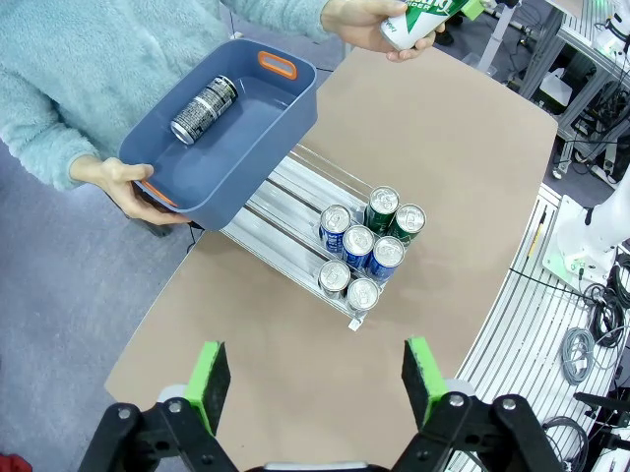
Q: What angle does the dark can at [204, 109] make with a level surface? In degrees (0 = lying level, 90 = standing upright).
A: 1°
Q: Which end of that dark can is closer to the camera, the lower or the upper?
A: lower
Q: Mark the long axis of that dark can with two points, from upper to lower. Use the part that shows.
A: [231, 82] and [178, 137]
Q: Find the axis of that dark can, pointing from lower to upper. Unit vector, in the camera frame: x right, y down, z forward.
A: x=0.59, y=-0.78, z=0.21
